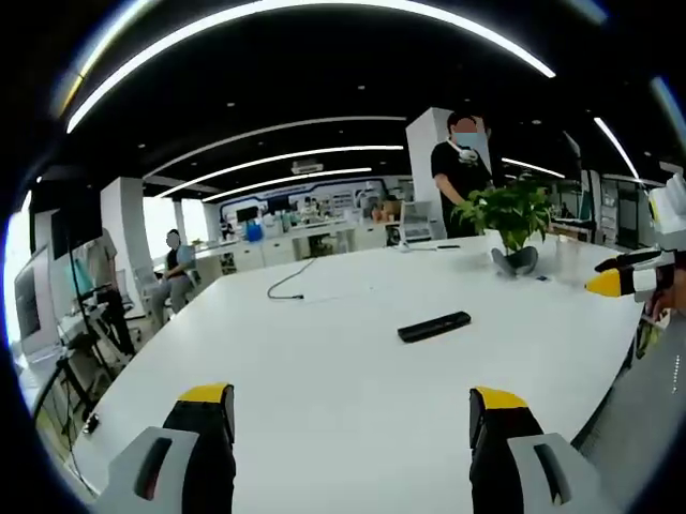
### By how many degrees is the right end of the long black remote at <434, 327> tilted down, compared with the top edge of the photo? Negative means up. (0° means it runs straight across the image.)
-17

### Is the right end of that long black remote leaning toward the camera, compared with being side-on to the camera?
No

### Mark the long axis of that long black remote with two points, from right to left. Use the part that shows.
<470, 316> and <399, 337>

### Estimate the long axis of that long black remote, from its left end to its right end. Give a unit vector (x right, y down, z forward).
x=0.98, y=-0.17, z=0.11

